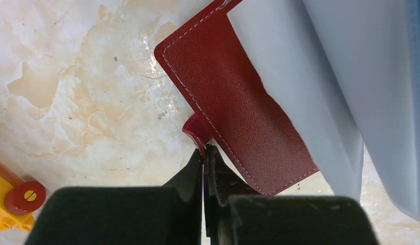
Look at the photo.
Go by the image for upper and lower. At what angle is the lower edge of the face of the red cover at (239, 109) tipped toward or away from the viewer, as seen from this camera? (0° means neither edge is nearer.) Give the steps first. Normal (right, down, forward): [-0.07, 0.46, -0.88]
Result: away by 24°
